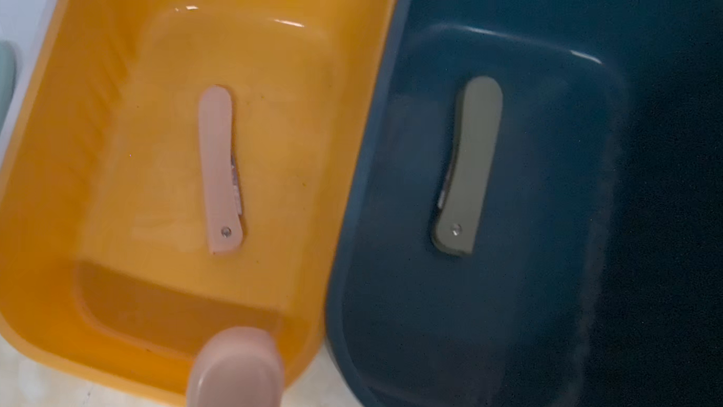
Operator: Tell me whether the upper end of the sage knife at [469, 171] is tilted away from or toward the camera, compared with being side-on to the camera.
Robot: Away
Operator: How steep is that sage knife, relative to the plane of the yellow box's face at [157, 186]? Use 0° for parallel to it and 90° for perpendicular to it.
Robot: 0°
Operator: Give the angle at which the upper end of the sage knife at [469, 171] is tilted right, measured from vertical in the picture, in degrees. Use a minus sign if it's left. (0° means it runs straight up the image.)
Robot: 11
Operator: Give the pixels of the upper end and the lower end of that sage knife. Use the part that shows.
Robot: [487, 75] and [453, 254]
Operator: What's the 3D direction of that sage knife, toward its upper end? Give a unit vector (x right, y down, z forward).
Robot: x=0.16, y=-0.88, z=0.44
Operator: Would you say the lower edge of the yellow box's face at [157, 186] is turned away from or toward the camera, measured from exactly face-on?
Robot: Toward
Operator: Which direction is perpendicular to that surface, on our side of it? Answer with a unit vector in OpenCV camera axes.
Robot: x=0.28, y=-0.38, z=-0.88
